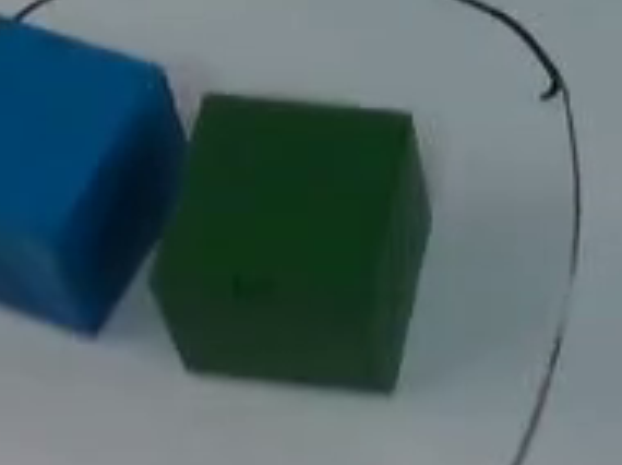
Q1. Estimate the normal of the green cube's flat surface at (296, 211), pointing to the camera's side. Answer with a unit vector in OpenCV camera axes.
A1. (-0.11, -0.50, -0.86)

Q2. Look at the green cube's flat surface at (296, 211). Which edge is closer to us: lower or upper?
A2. lower

